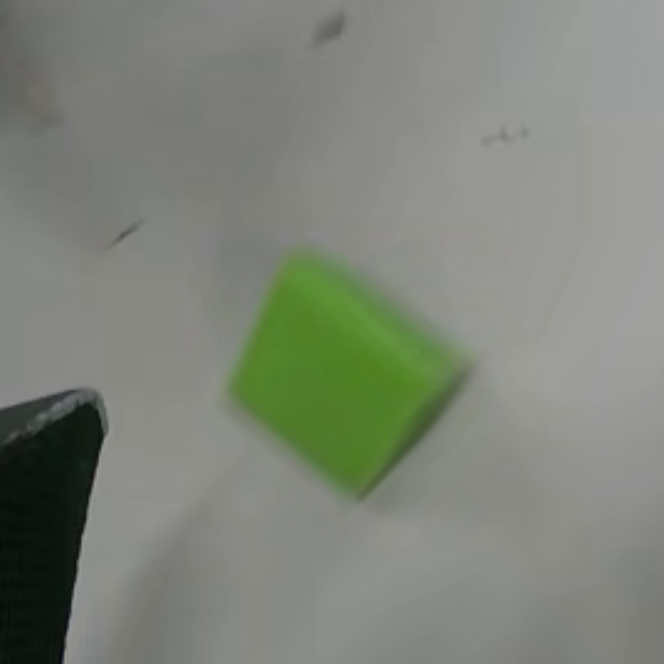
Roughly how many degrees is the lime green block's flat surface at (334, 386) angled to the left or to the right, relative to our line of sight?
To the left by 31°.

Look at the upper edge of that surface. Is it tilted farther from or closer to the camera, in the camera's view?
Closer to the camera.

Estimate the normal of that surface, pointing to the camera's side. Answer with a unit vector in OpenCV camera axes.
x=-0.48, y=0.29, z=-0.83

